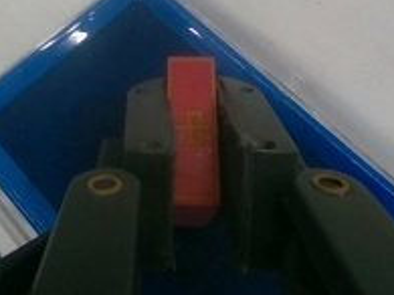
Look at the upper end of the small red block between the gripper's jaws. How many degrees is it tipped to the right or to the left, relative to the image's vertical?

left by 3 deg

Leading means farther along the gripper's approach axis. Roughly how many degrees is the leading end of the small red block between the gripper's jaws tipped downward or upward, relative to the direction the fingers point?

up by 45 deg

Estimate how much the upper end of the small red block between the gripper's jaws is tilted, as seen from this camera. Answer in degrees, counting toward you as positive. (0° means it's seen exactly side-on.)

-21

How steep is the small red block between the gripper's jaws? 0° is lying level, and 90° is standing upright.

4 deg

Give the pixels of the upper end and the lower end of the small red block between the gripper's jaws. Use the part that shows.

x=190, y=56 and x=199, y=225

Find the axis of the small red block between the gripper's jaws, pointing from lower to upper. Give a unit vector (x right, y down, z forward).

[-0.05, -0.94, 0.34]

